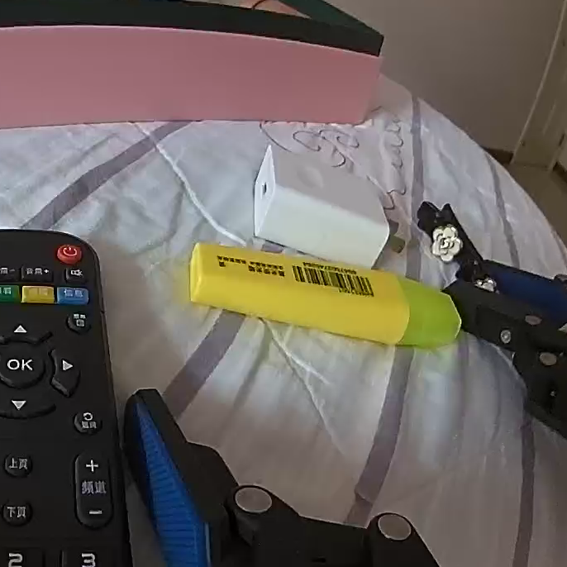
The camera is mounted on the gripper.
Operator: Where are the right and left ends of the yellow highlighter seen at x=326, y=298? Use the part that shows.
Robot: x=460, y=325 and x=188, y=271
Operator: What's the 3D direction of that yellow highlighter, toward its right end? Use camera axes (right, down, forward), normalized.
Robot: x=0.93, y=0.17, z=0.32
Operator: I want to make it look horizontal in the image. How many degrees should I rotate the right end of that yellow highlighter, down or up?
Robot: turn it up by 11°
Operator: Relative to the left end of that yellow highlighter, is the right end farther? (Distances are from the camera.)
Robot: yes
